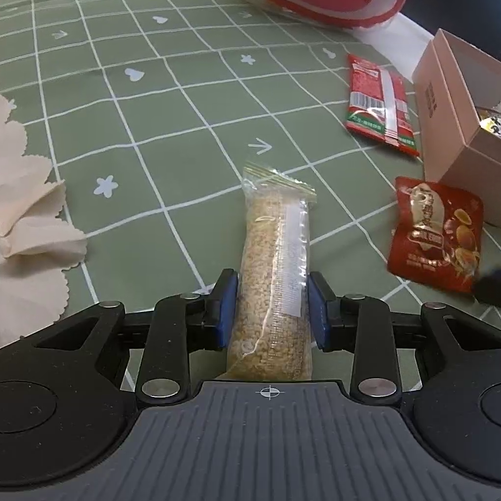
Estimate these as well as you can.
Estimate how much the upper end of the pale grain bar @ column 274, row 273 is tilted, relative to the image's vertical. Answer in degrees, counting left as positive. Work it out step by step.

Ends: upper column 281, row 164; lower column 267, row 381
Result: -4

